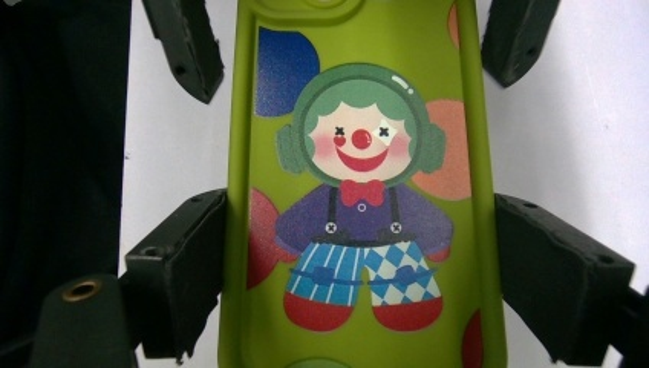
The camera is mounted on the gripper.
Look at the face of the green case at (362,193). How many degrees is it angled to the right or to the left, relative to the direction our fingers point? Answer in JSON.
{"direction": "left", "degrees": 2}

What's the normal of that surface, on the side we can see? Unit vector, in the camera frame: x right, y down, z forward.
[-0.02, -0.16, -0.99]

